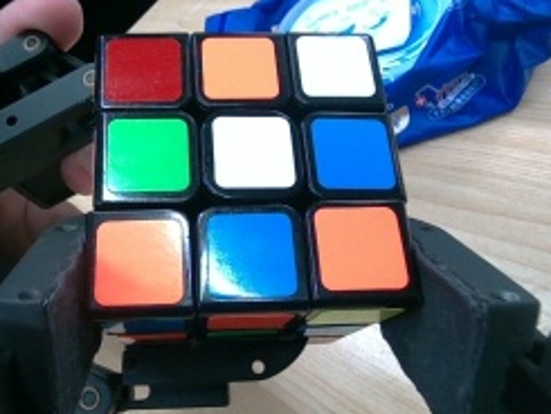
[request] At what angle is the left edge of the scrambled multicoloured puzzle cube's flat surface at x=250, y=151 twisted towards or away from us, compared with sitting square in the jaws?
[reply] 1 degree towards
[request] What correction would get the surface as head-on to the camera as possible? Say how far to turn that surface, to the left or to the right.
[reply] turn it 8 degrees left
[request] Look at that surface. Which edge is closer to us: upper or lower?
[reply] lower
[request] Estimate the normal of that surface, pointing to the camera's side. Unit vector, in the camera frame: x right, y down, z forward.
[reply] x=0.17, y=-0.34, z=-0.92
